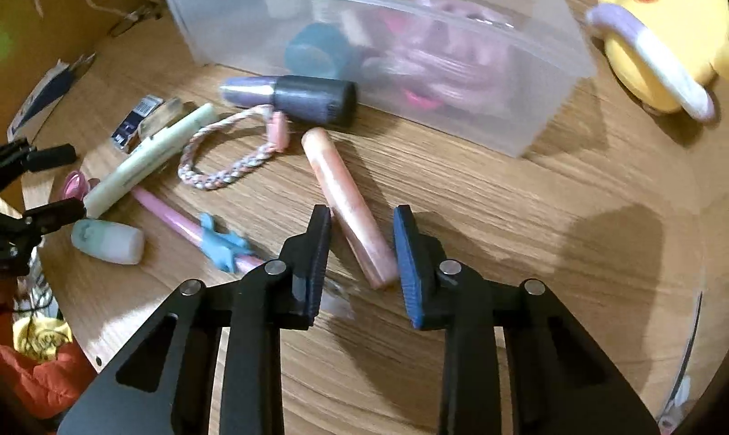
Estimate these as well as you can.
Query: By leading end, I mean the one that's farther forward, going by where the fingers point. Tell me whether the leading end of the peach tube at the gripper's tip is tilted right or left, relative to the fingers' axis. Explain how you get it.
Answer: Ends: upper (x=310, y=129); lower (x=389, y=284)
Axis, lower to upper (right, down, forward): [-0.44, -0.84, 0.31]
Fingers: [-0.02, -0.49, 0.87]
Result: Left
